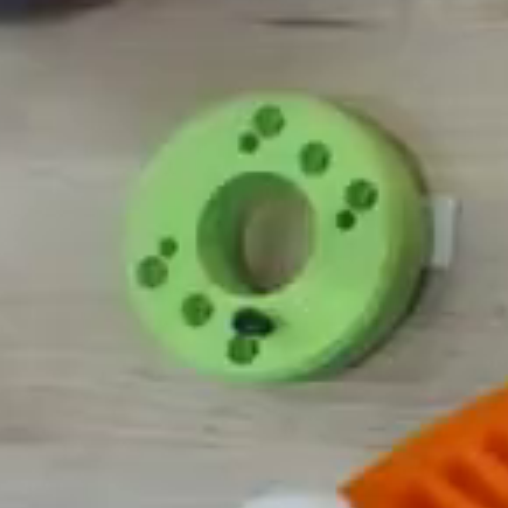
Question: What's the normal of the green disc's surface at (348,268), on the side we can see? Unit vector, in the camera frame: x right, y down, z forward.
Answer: [-0.54, -0.13, -0.83]

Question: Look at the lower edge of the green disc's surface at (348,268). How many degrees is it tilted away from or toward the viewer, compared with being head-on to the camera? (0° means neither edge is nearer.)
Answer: 8° toward

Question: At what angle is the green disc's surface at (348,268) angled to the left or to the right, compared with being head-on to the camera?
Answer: 29° left

